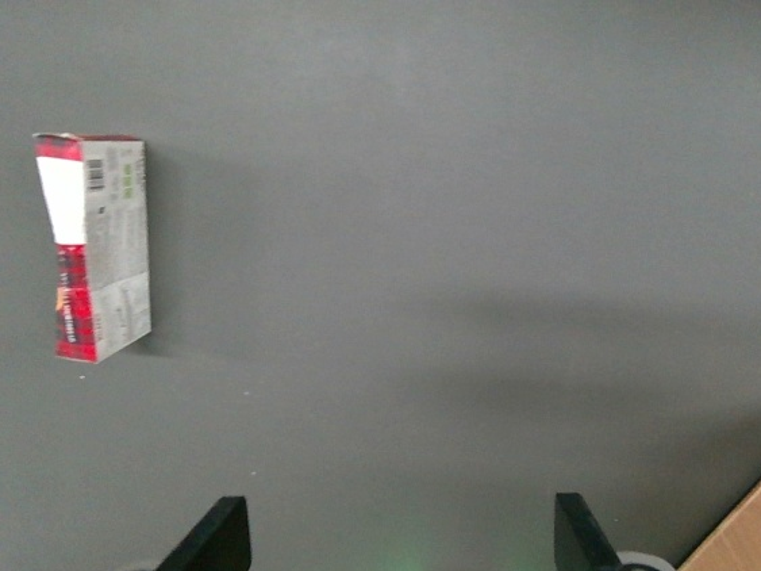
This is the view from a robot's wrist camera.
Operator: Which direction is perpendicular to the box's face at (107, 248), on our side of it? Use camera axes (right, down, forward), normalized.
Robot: x=0.98, y=0.14, z=-0.12
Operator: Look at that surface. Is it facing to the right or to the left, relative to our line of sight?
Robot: right
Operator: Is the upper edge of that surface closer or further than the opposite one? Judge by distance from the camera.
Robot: closer
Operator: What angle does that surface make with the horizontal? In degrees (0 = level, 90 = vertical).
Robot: 90 degrees
